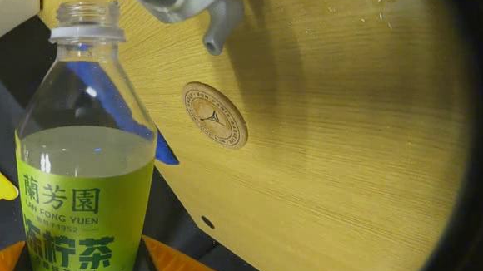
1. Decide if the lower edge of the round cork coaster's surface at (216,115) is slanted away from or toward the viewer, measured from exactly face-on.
away
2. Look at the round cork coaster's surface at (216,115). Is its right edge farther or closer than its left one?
closer
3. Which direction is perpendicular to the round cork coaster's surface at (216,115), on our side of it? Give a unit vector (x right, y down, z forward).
[-0.60, 0.63, -0.48]
